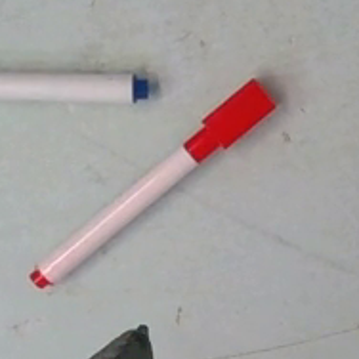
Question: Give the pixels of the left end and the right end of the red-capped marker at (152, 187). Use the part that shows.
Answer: (36, 284) and (266, 92)

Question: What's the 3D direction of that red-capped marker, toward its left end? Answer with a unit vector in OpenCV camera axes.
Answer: [-0.76, 0.64, 0.15]

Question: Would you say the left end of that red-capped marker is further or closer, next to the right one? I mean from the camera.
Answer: further

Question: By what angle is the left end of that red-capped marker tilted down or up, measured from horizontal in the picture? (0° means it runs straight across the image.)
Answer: down by 40 deg

